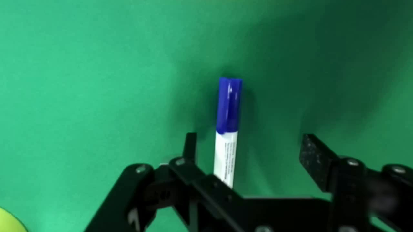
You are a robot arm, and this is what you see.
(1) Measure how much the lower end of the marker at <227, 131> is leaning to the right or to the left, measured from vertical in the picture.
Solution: 4° left.
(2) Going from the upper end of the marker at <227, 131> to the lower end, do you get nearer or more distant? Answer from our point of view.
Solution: More distant.
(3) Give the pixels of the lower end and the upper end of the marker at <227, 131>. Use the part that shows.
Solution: <223, 187> and <230, 77>
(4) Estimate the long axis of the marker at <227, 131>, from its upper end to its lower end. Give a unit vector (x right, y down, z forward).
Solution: (-0.03, 0.95, 0.32)
